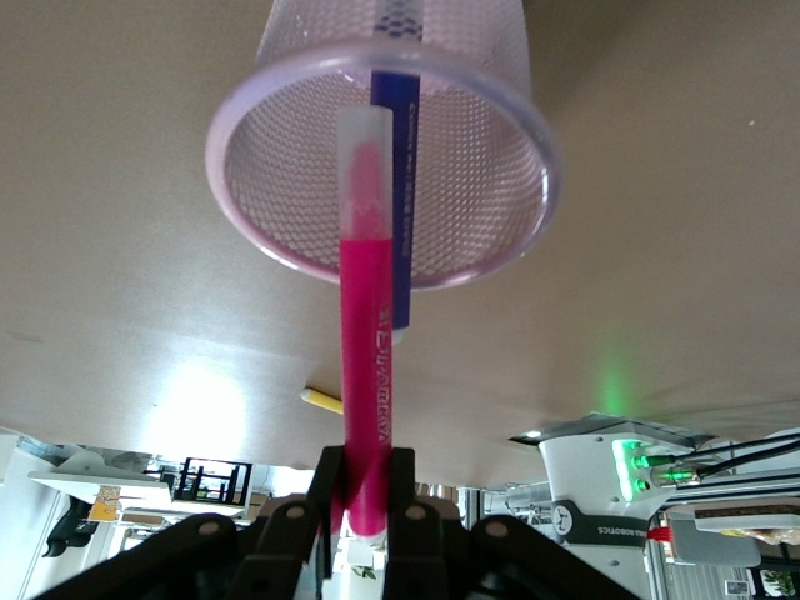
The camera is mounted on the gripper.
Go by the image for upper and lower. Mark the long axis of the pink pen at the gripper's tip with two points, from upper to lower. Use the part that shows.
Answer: [364, 105] and [370, 536]
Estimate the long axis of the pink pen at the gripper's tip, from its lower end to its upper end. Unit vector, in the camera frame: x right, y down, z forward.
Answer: x=0.01, y=-0.96, z=-0.28
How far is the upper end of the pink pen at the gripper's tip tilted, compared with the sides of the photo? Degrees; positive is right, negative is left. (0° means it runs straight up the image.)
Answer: -1
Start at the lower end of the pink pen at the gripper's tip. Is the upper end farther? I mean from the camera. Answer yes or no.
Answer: no
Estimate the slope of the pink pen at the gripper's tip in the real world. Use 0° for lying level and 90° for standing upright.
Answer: 46 deg
